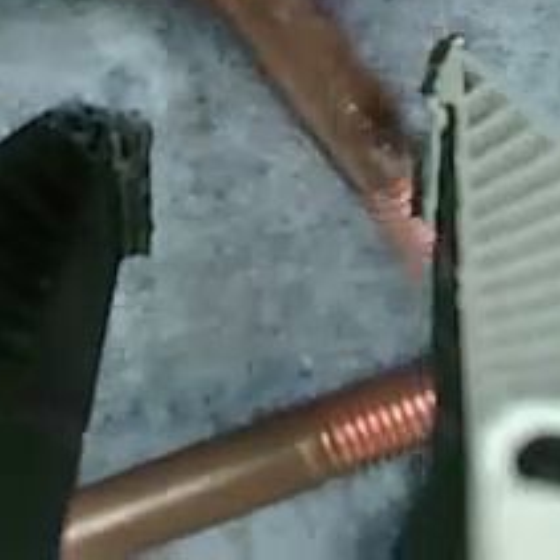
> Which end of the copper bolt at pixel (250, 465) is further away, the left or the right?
The left end.
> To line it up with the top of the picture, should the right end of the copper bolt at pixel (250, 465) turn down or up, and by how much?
Turn it down by 19°.
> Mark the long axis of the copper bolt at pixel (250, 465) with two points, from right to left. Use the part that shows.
(438, 399) and (57, 533)
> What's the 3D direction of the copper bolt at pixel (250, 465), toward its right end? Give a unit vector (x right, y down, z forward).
x=0.93, y=-0.33, z=-0.15
